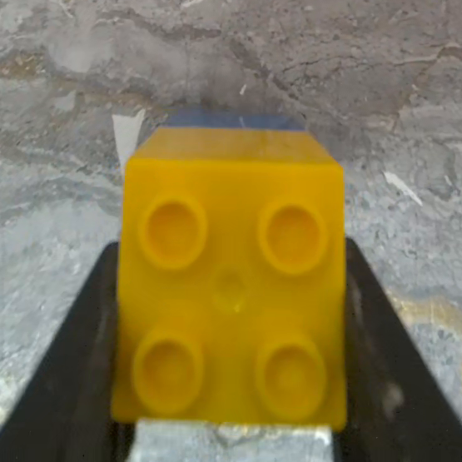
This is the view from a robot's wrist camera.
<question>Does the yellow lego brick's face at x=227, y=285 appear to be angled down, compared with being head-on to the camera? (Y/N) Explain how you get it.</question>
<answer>Normal (right, down, forward): (0.02, 0.21, -0.98)
Result: Y</answer>
